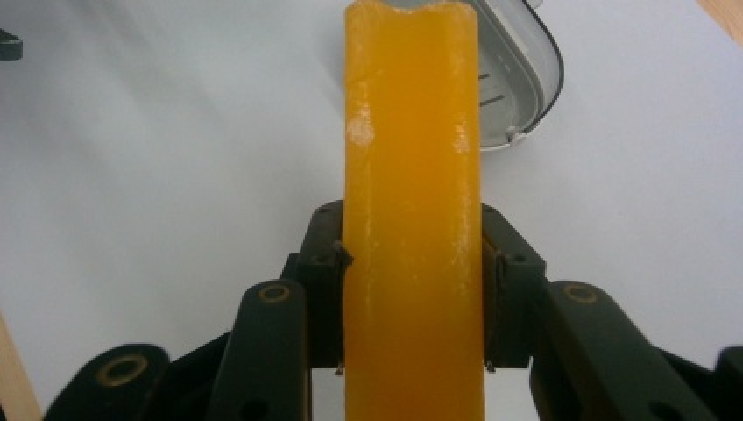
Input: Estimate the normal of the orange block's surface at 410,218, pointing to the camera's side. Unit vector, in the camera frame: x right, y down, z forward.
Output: [-0.05, -0.07, -1.00]
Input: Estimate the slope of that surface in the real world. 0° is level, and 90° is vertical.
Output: 10°
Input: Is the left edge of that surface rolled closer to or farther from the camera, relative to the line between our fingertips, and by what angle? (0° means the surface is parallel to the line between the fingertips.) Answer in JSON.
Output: {"direction": "farther", "degrees": 3}
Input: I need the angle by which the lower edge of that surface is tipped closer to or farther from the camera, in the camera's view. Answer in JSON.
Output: {"direction": "closer", "degrees": 3}
